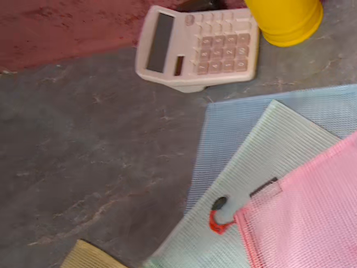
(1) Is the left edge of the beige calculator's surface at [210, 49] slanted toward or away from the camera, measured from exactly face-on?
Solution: Away from the camera
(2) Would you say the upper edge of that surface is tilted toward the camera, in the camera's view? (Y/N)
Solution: N
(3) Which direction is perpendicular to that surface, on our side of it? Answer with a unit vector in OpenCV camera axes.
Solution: (-0.55, -0.54, -0.64)
